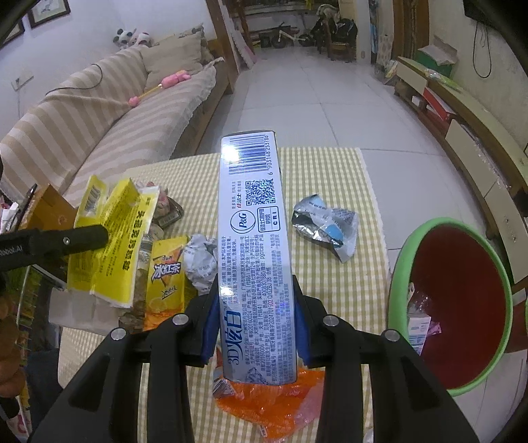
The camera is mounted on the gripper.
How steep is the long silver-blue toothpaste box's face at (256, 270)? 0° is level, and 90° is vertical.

11°

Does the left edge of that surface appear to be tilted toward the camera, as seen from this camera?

no

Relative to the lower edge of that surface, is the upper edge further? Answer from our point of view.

yes

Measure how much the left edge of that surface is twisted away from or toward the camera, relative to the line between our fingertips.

9° away

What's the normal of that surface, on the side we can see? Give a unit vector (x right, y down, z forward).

(-0.11, -0.39, -0.91)

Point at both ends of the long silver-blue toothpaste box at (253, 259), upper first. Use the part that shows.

(248, 130) and (260, 387)

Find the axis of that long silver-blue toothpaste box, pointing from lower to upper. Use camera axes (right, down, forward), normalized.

(-0.06, -0.91, 0.40)

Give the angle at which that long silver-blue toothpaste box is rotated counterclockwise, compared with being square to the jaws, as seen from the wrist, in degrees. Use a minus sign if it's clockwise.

3

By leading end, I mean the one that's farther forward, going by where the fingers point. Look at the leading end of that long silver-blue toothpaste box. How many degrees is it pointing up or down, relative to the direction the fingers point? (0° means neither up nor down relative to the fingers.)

54° up

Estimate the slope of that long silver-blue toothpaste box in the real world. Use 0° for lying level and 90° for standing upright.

10°

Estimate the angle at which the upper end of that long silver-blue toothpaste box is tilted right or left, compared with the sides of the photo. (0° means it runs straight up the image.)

3° left

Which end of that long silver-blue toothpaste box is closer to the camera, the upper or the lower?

lower

